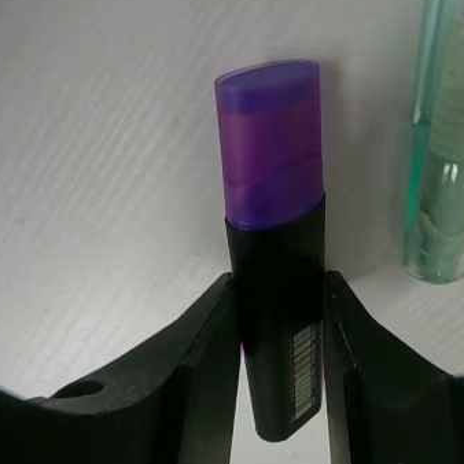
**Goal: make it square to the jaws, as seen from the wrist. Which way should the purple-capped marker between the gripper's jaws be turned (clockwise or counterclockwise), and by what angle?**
turn it 1 degree CW

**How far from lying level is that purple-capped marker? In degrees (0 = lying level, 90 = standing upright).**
1 degree

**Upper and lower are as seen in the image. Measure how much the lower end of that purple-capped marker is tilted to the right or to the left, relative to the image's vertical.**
4 degrees right

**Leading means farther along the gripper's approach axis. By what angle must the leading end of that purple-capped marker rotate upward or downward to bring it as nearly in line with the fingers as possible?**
turn it 69 degrees down

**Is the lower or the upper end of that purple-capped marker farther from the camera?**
lower

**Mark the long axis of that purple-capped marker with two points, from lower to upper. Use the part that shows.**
(288, 439) and (264, 61)

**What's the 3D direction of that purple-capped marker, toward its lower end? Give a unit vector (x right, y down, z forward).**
x=0.09, y=0.86, z=0.50

